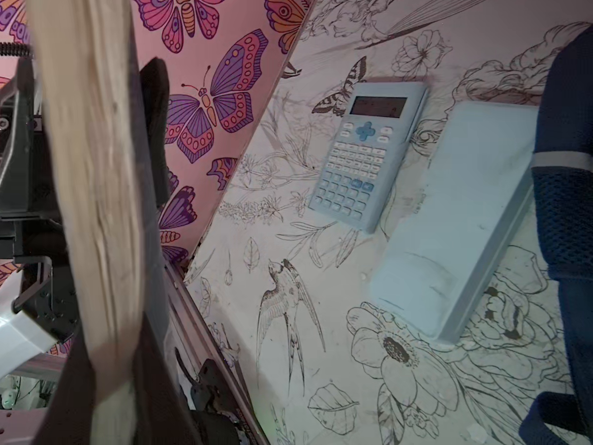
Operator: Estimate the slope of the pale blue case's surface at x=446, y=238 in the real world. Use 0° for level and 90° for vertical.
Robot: 2°
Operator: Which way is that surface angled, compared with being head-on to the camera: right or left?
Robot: left
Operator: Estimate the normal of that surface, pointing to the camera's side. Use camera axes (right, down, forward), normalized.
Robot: x=-0.63, y=-0.23, z=-0.75
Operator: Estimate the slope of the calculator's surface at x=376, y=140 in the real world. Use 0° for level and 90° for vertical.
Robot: 2°
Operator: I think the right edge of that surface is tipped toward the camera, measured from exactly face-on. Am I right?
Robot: yes
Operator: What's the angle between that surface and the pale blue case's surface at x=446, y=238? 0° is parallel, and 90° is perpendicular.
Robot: 0°
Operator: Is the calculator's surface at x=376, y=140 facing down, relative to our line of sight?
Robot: no
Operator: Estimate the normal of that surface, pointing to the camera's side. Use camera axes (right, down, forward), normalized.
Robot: x=-0.62, y=-0.22, z=-0.75
